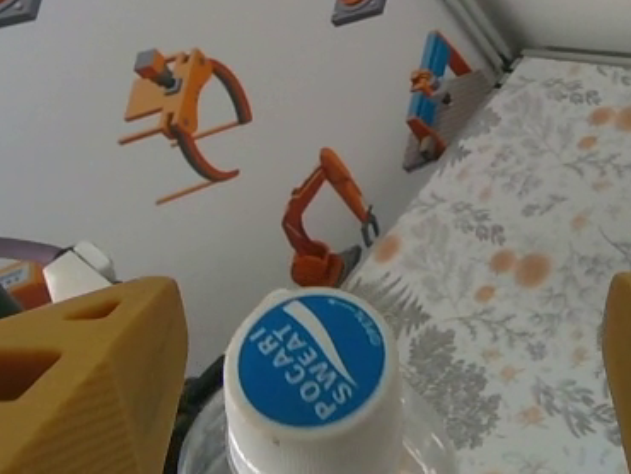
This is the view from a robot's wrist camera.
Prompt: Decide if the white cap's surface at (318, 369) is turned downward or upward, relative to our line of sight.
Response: upward

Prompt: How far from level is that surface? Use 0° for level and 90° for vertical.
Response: 36°

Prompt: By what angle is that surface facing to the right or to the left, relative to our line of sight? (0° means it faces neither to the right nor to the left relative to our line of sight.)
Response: 5° to the left

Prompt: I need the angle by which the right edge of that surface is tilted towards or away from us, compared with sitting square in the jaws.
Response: 1° away from us

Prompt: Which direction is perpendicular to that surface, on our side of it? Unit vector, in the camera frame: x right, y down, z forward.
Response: x=-0.07, y=-0.64, z=-0.76

